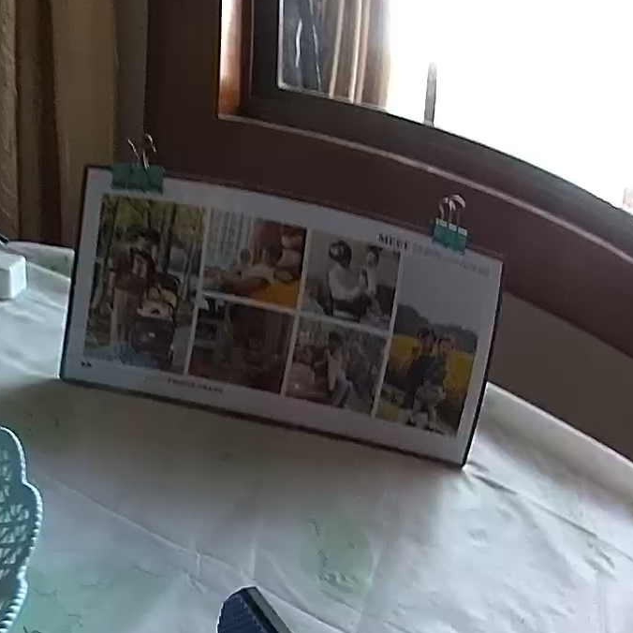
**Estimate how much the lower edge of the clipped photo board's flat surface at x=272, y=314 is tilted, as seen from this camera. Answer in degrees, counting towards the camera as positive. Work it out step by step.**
Normal (right, down, forward): (0.20, 0.06, -0.98)
Result: -3

